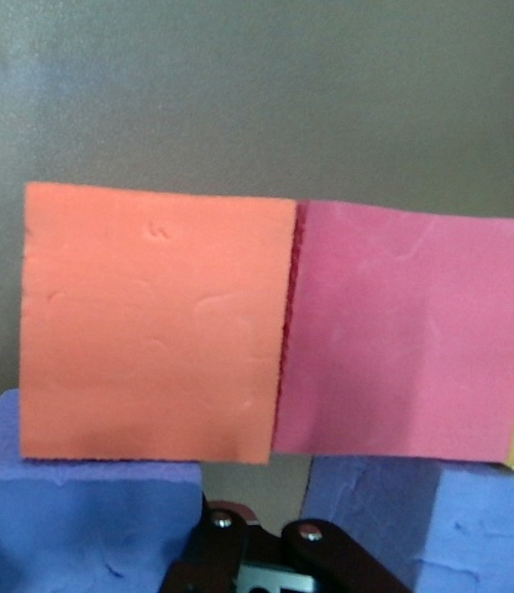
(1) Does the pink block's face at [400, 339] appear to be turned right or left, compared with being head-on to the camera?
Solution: right
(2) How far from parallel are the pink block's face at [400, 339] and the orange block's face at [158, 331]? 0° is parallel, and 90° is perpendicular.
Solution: 1°
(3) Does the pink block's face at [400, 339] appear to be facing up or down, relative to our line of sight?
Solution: down
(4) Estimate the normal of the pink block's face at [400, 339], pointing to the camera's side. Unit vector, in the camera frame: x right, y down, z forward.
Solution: (0.32, 0.15, -0.94)
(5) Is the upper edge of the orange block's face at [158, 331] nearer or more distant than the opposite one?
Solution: nearer
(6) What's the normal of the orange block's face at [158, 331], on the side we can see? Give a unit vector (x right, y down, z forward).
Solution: (0.32, 0.17, -0.93)
